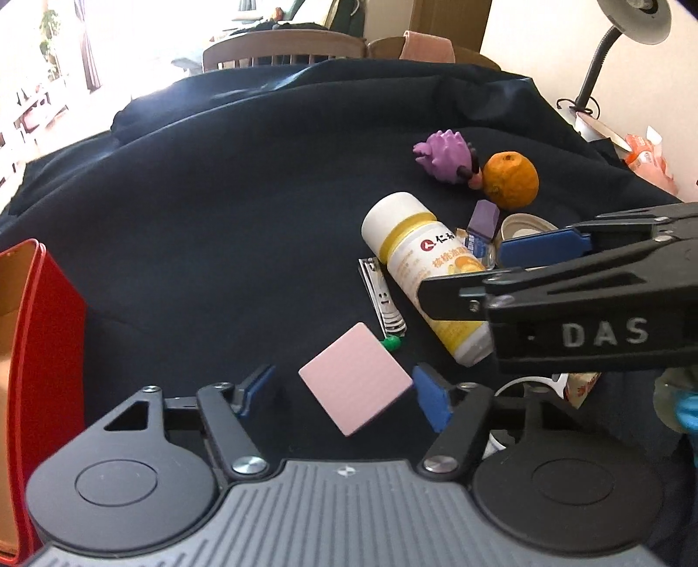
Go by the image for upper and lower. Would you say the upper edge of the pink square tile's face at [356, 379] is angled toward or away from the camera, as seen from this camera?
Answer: Away from the camera.
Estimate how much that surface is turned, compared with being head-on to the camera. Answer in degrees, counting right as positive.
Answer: -11
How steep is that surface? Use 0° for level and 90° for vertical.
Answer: 19 deg.
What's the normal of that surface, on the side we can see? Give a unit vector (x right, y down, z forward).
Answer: (-0.21, -0.45, -0.87)
